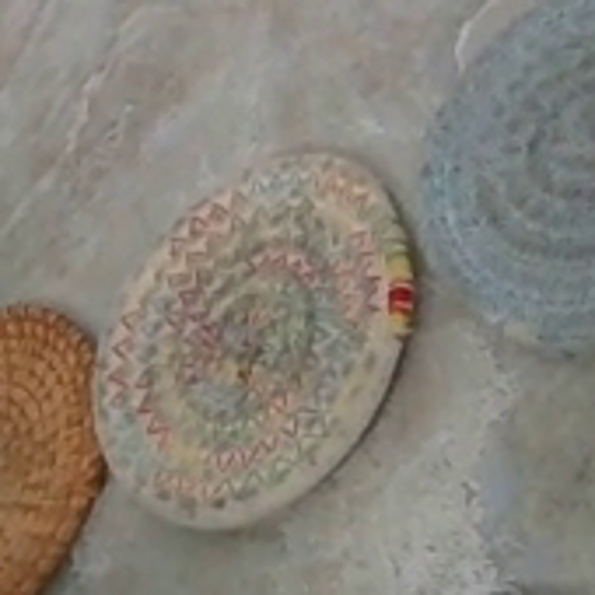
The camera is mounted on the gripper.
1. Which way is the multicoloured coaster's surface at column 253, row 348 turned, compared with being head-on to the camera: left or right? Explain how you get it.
Normal (right, down, forward): [-0.57, -0.43, -0.70]
Result: Left
